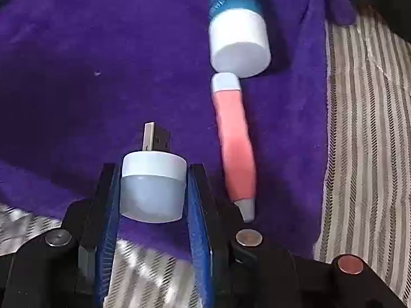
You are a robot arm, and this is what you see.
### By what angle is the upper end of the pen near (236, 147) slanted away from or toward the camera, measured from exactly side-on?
away by 23 degrees

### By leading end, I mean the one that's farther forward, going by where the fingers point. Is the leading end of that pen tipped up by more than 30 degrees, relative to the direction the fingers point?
yes

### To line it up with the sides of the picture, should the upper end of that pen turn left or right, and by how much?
turn it right by 9 degrees

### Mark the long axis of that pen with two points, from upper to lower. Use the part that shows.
(222, 72) and (246, 221)

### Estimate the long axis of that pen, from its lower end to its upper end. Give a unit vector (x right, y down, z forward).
(-0.11, -0.92, 0.37)

